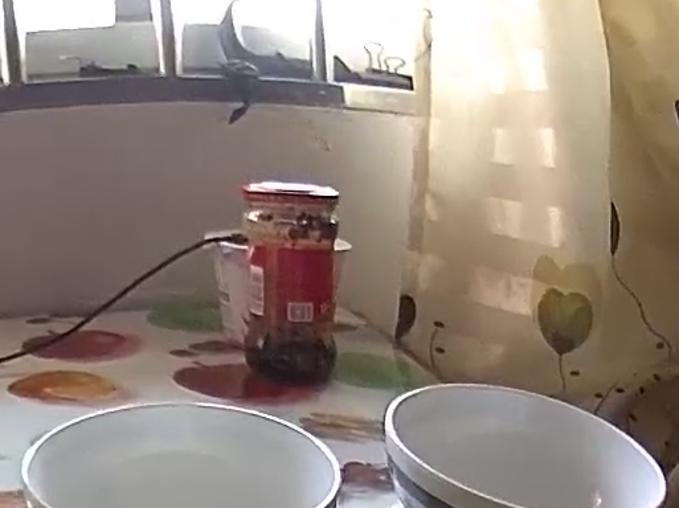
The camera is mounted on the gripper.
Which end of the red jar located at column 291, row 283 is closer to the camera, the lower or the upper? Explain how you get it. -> Ends: upper column 289, row 181; lower column 289, row 385
Axis, lower to upper (right, down, forward): [0.05, -0.99, -0.15]
Result: upper
